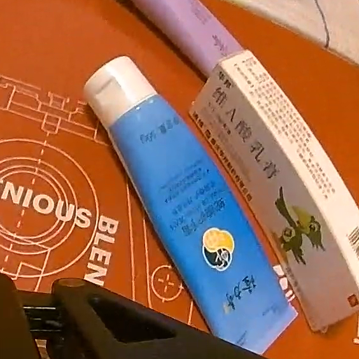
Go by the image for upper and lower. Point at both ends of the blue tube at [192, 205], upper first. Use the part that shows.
[101, 66] and [264, 351]
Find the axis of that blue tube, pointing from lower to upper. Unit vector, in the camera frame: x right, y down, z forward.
[-0.55, -0.83, -0.08]
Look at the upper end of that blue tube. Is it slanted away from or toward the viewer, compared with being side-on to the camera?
toward
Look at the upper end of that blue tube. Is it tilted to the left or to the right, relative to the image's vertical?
left
